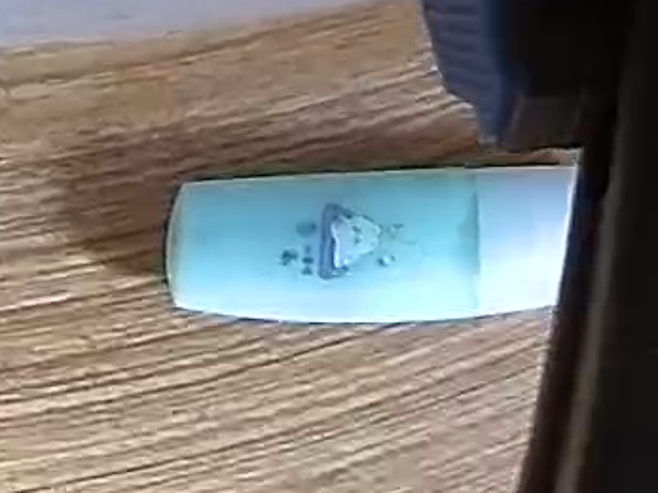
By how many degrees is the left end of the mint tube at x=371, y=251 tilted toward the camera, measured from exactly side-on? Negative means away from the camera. 14
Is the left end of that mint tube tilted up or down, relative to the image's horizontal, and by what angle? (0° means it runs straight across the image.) 0 degrees
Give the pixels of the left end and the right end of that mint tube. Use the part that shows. x=165, y=242 and x=576, y=242
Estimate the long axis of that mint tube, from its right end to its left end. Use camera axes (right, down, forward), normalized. [-0.98, -0.05, -0.20]
